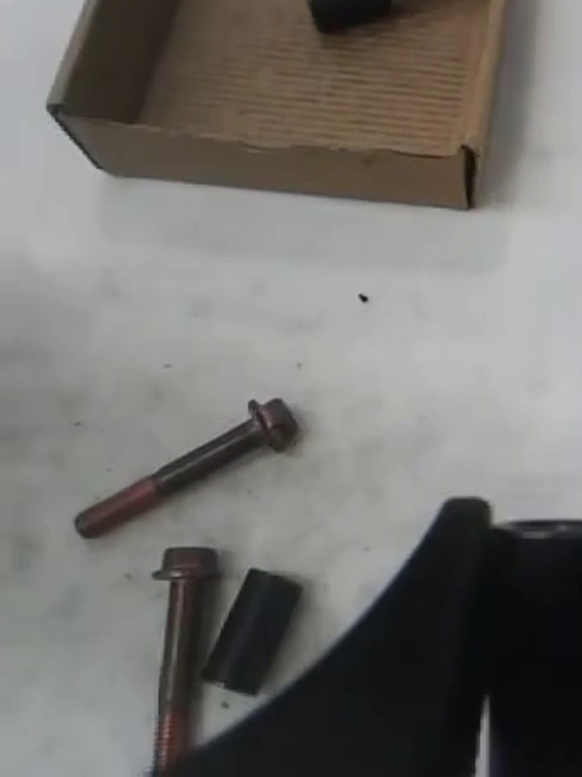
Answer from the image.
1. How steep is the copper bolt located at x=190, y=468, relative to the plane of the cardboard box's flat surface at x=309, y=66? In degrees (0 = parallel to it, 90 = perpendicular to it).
6°.
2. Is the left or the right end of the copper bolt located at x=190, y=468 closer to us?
Right.
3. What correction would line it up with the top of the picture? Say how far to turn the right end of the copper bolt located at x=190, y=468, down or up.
Turn it down by 30°.
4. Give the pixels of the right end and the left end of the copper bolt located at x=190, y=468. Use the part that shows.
x=290, y=410 and x=78, y=533
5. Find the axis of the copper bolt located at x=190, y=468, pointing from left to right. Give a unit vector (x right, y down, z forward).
[0.85, -0.50, -0.14]
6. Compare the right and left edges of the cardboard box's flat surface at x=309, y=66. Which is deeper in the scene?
Left.
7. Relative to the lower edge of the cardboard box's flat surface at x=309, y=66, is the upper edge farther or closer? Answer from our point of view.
Farther.
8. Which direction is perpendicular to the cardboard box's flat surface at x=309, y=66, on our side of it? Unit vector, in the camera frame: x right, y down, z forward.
[-0.24, -0.34, -0.91]
